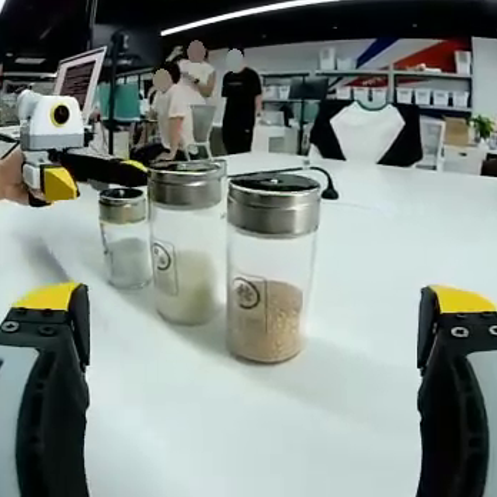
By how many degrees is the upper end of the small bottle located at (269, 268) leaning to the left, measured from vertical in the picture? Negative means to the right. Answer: -4
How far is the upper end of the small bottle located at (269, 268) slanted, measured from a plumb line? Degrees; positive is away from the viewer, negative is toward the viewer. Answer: -1
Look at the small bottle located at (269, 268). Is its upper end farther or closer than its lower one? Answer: Closer
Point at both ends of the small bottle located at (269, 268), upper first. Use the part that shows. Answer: (276, 173) and (261, 362)
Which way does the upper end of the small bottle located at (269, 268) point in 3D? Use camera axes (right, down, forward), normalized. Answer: [0.04, -0.91, -0.42]
